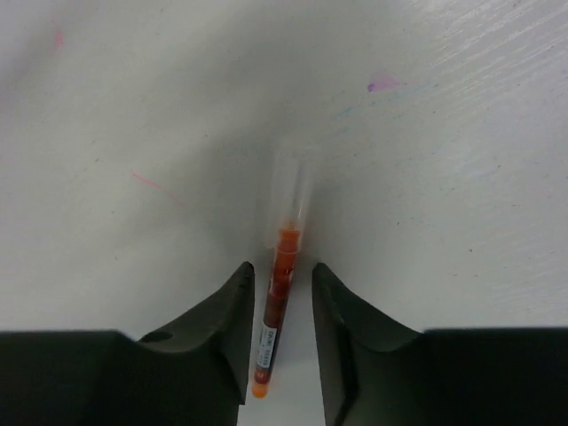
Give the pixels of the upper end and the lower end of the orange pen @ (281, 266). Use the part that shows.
(298, 147) and (261, 397)
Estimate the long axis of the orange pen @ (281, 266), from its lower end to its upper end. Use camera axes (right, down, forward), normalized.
x=0.13, y=-0.90, z=-0.42
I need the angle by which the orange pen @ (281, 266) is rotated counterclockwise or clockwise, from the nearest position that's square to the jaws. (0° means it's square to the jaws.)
9 deg clockwise
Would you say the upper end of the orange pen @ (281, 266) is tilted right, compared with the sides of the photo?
yep
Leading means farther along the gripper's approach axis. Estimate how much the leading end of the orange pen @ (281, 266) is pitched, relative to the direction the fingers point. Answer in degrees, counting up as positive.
67
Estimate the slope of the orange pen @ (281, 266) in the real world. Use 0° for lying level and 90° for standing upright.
5 deg
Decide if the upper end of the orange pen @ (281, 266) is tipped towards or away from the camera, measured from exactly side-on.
towards
